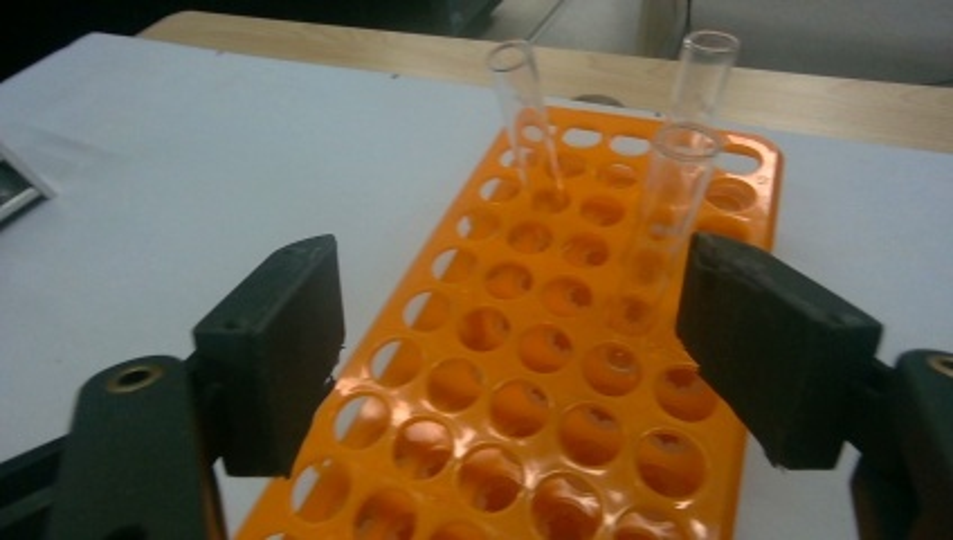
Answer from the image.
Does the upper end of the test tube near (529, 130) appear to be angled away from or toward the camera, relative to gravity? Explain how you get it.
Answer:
Ends: upper (506, 41); lower (551, 212)
Axis, lower to upper (right, down, forward): (-0.27, -0.40, -0.88)
Up: (-0.13, -0.62, -0.77)
Result: toward the camera
